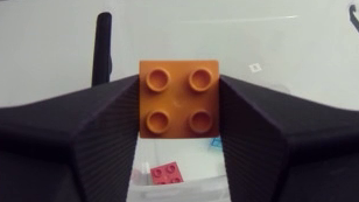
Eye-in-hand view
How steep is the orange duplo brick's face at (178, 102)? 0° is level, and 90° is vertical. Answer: 34 degrees
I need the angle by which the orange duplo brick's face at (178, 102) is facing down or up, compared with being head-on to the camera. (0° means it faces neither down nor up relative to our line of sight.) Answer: 5 degrees down
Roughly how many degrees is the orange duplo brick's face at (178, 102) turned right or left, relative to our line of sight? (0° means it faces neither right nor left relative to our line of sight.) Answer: 1 degree right
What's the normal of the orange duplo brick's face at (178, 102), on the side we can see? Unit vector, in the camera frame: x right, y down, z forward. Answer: x=0.01, y=0.08, z=-1.00
